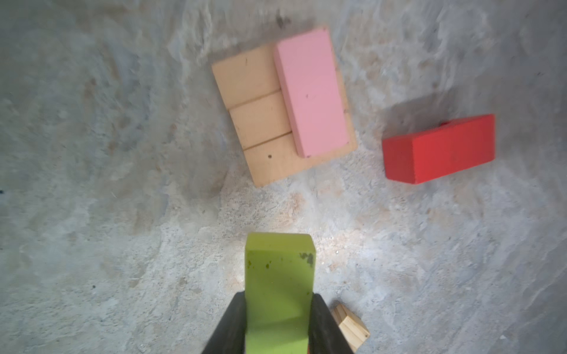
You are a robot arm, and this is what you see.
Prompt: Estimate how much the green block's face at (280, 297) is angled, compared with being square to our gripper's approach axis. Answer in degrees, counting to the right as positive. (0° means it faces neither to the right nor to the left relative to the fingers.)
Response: -1

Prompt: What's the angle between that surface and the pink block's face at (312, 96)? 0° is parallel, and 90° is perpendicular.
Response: 8 deg.

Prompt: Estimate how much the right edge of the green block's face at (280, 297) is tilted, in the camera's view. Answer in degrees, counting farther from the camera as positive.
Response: 1

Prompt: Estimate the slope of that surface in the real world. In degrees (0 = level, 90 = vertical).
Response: 9 deg.

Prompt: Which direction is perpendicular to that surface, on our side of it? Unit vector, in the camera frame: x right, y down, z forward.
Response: x=0.04, y=0.07, z=-1.00

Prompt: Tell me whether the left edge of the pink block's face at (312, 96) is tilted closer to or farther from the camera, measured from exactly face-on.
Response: Closer to the camera.

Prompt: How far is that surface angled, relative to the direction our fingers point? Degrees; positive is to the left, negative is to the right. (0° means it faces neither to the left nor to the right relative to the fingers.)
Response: -6

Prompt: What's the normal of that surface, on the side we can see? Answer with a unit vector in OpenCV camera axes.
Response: x=0.16, y=0.14, z=-0.98

